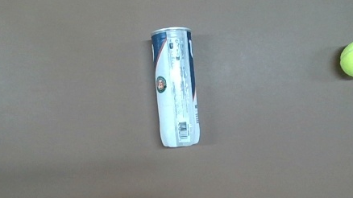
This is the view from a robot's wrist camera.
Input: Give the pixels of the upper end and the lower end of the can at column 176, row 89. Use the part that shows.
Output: column 170, row 27 and column 181, row 146
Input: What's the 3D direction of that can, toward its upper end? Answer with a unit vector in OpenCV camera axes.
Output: [-0.09, -1.00, 0.03]
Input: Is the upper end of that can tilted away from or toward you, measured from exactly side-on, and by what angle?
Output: 4 deg away from me
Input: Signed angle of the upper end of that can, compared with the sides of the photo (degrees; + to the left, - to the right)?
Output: 5
